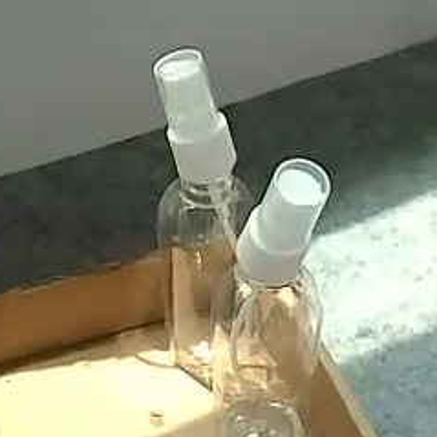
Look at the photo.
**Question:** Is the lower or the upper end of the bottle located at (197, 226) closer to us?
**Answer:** The upper end

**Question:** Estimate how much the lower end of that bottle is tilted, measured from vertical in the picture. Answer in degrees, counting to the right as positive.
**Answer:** -3

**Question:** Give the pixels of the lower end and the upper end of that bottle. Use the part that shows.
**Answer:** (188, 384) and (207, 50)

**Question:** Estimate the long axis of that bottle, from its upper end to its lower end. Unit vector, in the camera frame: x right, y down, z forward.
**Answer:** x=-0.07, y=0.81, z=0.59

